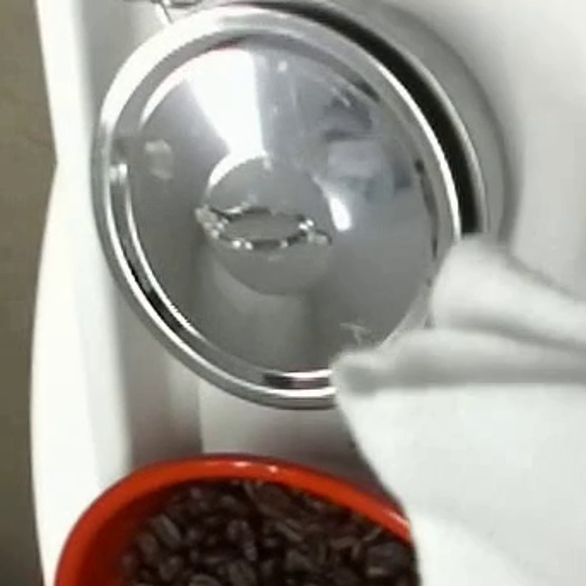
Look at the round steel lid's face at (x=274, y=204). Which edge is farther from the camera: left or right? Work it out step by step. Normal (right, down, forward): (-0.38, 0.37, -0.85)
Result: The left edge.
